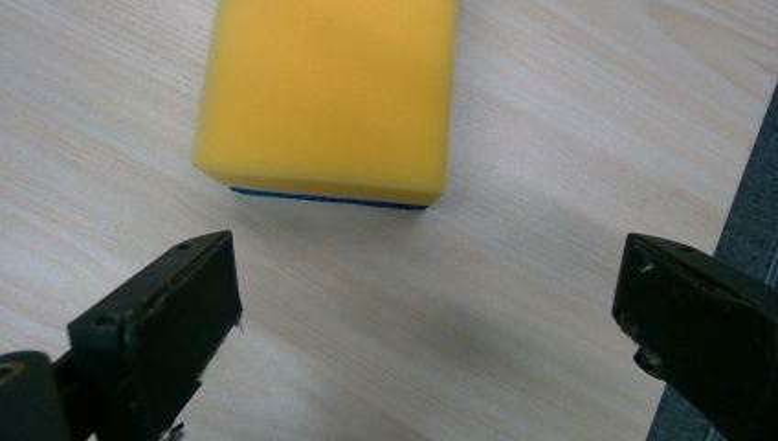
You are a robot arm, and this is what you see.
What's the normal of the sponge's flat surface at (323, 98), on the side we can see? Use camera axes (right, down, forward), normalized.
(0.04, -0.12, -0.99)
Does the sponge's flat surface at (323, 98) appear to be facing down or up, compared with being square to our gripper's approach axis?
up
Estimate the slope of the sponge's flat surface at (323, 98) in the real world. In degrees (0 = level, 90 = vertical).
2°
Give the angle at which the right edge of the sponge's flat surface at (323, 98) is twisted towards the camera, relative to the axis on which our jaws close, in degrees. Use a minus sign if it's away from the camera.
-2
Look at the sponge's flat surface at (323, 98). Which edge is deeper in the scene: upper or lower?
upper
